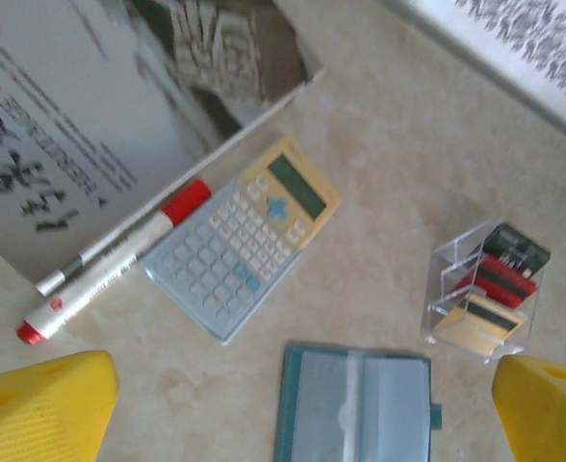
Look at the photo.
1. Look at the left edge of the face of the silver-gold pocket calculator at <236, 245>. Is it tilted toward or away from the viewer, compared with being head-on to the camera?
toward
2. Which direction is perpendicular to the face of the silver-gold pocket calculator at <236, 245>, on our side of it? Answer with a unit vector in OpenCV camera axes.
[0.47, -0.22, -0.85]
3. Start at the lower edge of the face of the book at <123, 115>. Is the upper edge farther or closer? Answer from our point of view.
farther
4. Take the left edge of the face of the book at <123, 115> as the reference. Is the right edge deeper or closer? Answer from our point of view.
deeper
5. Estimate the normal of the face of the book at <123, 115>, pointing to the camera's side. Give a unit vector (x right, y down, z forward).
[0.47, -0.20, -0.86]
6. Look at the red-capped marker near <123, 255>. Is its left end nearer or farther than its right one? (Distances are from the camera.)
nearer
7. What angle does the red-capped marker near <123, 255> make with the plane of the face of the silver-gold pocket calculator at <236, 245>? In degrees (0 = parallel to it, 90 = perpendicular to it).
1 degree
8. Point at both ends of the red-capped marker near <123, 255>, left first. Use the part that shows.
<24, 341> and <206, 185>
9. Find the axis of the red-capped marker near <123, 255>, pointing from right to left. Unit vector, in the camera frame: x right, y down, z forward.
[-0.59, 0.65, -0.48]
